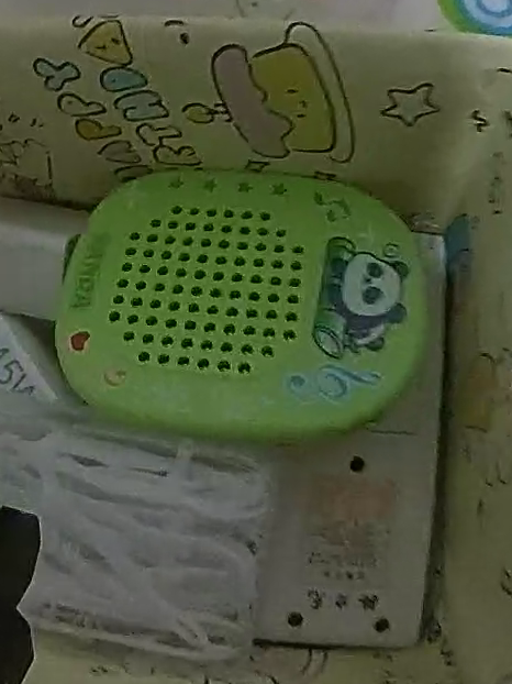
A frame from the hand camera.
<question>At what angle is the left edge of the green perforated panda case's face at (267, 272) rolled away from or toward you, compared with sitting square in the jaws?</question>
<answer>4 deg away from me</answer>
